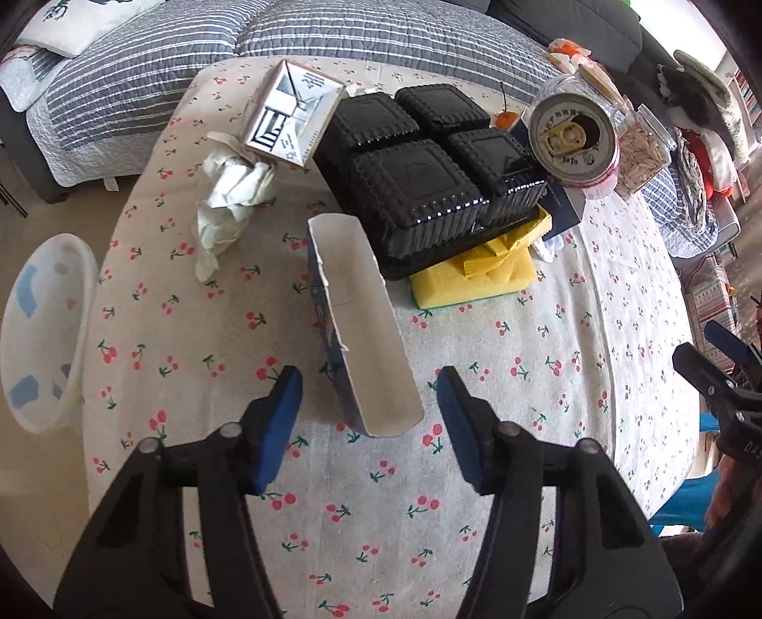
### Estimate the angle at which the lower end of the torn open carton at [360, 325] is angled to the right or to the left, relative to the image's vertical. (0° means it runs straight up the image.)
16° right

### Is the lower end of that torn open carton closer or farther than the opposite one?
closer

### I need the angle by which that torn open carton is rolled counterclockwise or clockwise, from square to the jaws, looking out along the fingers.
19° CCW

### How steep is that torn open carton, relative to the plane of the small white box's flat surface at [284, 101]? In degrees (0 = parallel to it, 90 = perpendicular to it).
59°

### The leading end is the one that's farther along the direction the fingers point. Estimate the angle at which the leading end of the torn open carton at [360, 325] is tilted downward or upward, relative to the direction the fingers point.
56° up

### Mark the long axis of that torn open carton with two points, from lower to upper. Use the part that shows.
[392, 437] and [329, 211]

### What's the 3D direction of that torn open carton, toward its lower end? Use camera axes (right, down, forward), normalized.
(0.28, 0.92, -0.26)

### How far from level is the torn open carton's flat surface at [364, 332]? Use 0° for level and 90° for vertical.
2°

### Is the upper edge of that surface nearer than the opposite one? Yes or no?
no

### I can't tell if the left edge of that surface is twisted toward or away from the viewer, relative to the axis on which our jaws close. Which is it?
toward

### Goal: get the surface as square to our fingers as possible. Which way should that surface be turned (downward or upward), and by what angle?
turn it 37° down

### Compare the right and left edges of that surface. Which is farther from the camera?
right

